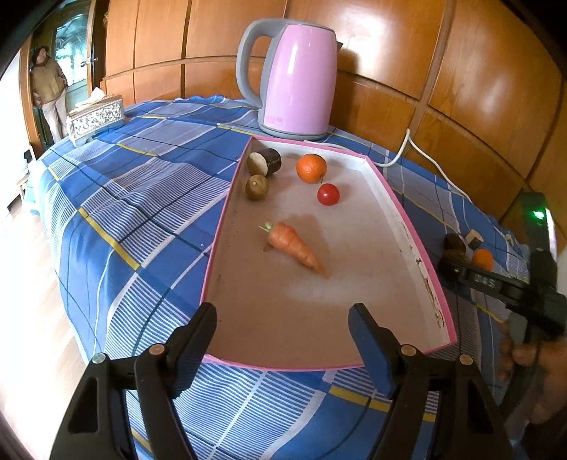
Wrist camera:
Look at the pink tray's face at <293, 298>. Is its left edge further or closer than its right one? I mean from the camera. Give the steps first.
Normal (right, down, forward): x=0.15, y=-0.70, z=-0.70
Result: closer
